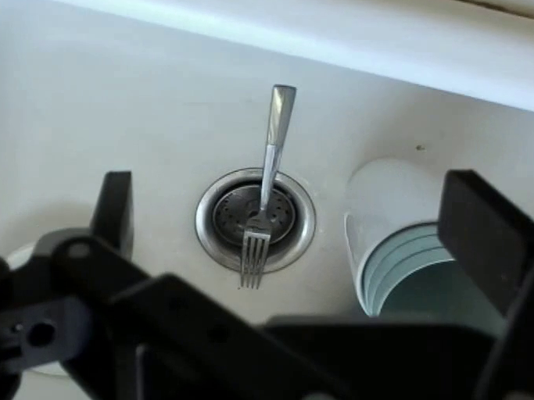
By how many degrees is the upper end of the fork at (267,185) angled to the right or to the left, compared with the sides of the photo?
Right by 10 deg.
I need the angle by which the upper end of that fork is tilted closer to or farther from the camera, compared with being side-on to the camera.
Closer by 29 deg.
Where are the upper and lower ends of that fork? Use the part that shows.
(285,85) and (248,288)
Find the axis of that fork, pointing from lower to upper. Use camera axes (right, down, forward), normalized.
(0.17, -0.86, -0.49)
